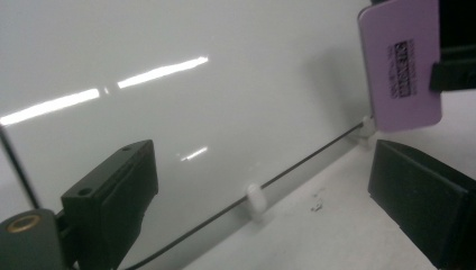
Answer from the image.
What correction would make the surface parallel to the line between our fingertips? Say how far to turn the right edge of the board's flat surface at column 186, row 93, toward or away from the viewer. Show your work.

Normal (right, down, forward): [0.48, -0.12, -0.87]
Line between the fingertips: [1.00, 0.00, 0.00]
Result: turn it toward the viewer by 29 degrees

